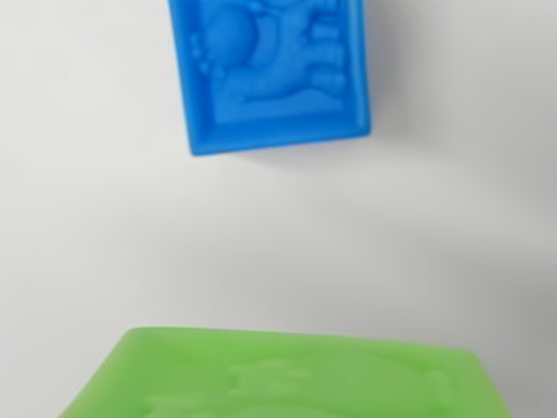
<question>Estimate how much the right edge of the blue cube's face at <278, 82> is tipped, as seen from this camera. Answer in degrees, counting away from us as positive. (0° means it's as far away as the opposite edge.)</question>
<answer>-4</answer>
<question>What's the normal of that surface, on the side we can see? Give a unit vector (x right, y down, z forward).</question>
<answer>[-0.06, 0.08, -1.00]</answer>
